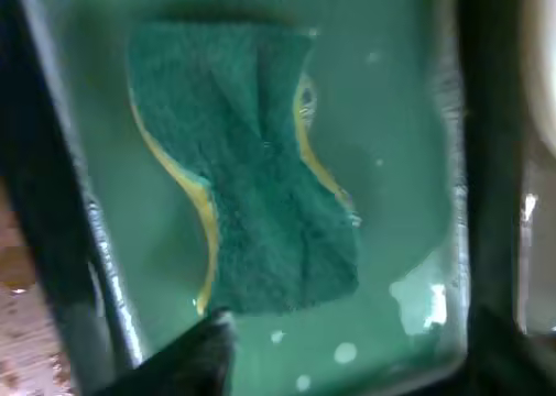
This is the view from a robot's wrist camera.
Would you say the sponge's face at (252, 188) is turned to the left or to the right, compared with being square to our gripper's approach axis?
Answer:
right
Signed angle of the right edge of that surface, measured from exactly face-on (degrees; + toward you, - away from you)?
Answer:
0
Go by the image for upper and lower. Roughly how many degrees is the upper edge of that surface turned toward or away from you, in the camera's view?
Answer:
6 degrees toward
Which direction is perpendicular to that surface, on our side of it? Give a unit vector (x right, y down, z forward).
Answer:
[0.06, 0.13, -0.99]
